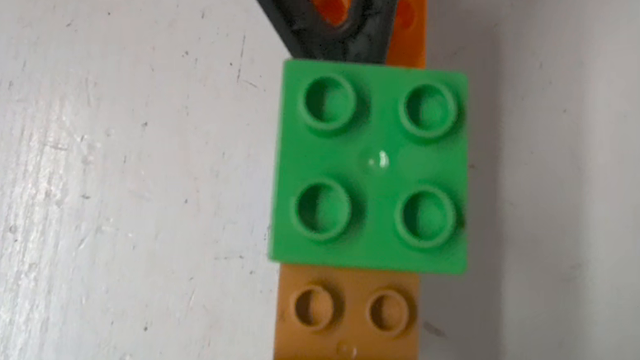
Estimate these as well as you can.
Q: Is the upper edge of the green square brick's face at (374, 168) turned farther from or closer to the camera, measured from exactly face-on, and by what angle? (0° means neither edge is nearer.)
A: 7 degrees farther.
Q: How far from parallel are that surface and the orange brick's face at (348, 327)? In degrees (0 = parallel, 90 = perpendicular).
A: 11 degrees.
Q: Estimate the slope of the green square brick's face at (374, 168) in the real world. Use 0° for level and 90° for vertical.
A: 4 degrees.
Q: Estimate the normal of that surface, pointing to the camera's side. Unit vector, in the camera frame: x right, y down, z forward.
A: [-0.02, -0.10, -0.99]
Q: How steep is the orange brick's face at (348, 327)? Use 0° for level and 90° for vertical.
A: 14 degrees.
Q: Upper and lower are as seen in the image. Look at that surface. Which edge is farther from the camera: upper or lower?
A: Lower.
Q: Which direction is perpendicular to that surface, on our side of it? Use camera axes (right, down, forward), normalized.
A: [-0.03, 0.09, -1.00]
